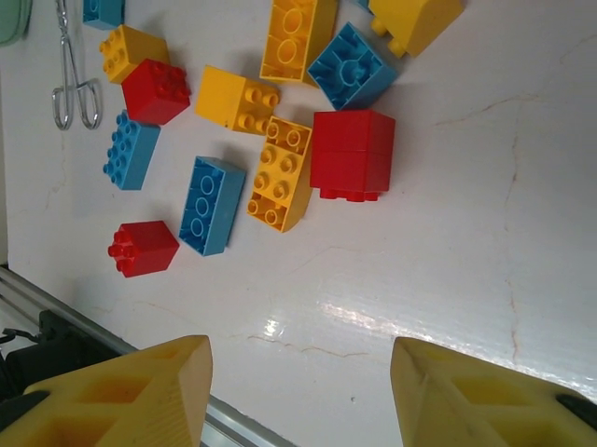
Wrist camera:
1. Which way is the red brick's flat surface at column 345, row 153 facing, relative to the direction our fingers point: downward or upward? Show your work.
Normal (right, down, forward): x=-0.58, y=0.07, z=-0.81
Fingers: x=0.01, y=-0.45, z=0.89
Result: Upward.
